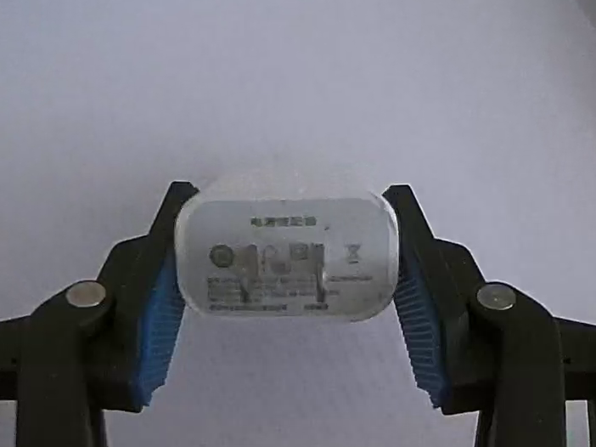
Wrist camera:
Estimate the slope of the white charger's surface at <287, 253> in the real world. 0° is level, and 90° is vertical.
15°
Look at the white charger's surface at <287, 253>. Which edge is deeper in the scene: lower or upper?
lower
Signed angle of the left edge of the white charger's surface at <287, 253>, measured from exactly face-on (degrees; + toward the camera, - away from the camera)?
0
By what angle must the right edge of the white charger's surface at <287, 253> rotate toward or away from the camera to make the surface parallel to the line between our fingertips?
turn it 1° away from the camera
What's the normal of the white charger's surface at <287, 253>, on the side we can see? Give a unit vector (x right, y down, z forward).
x=0.01, y=0.08, z=-1.00
